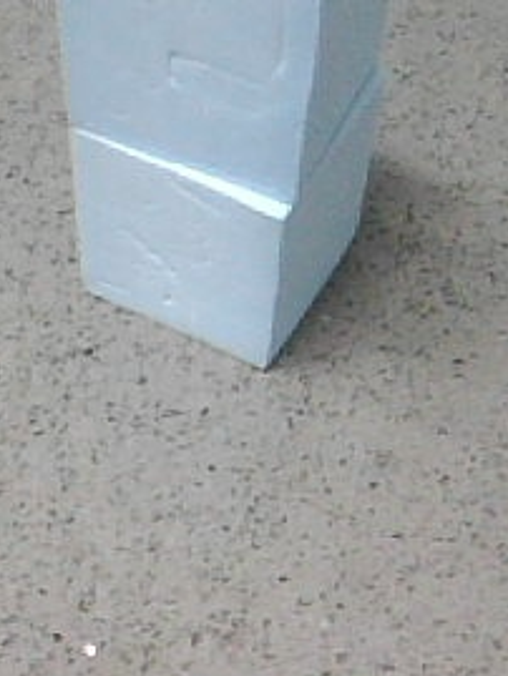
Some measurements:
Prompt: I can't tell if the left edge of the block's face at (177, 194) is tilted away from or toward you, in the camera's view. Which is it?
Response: away

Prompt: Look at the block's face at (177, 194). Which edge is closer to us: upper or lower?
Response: upper

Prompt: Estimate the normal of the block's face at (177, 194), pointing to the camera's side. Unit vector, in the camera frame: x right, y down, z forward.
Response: x=-0.45, y=0.65, z=-0.61

